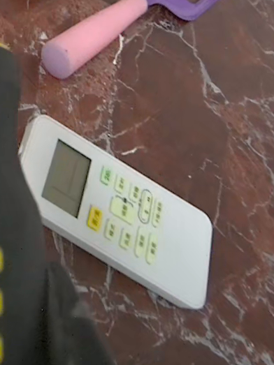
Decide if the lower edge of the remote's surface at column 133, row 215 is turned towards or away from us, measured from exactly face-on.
towards

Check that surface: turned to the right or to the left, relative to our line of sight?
right

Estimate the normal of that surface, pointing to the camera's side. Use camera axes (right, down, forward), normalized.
[0.60, -0.22, -0.77]

